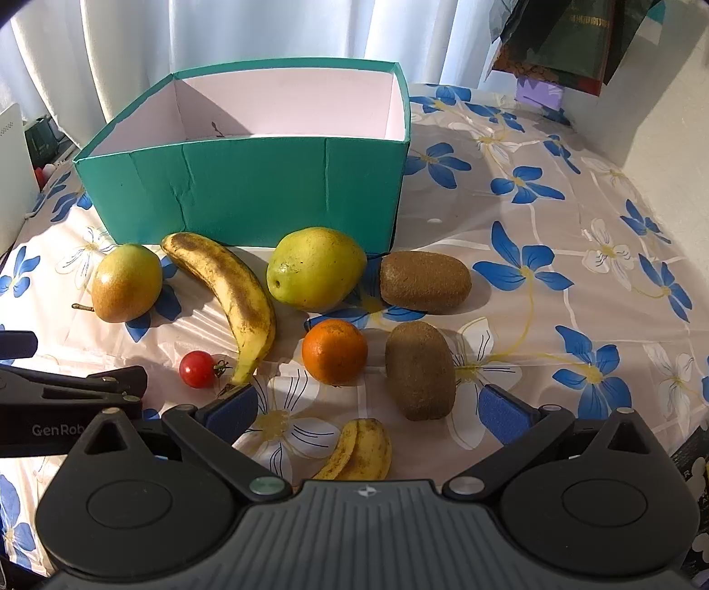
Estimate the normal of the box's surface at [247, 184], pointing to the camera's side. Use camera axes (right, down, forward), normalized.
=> (-0.06, 0.82, -0.58)
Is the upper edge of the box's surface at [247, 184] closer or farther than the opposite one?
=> closer
